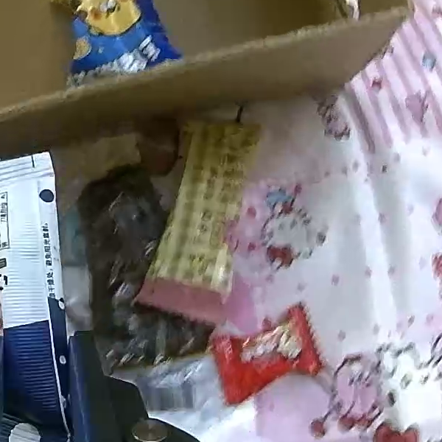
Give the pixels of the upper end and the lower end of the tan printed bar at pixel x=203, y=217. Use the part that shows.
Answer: x=222, y=117 and x=177, y=317
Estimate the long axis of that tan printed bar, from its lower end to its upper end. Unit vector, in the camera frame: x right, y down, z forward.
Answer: x=0.19, y=-0.87, z=0.46
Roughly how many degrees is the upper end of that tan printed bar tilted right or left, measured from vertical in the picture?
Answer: 13° right
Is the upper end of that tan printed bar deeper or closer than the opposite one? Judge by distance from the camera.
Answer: deeper
